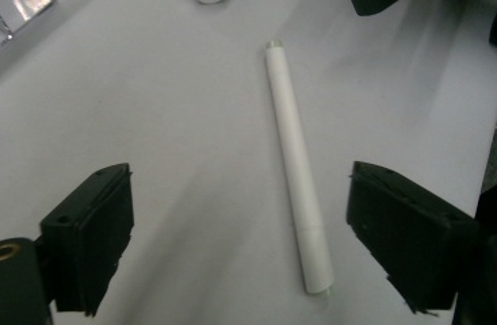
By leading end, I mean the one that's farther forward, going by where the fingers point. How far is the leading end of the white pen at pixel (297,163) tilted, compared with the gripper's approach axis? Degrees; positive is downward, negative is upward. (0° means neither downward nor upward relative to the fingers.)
-49
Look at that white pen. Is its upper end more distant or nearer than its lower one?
more distant
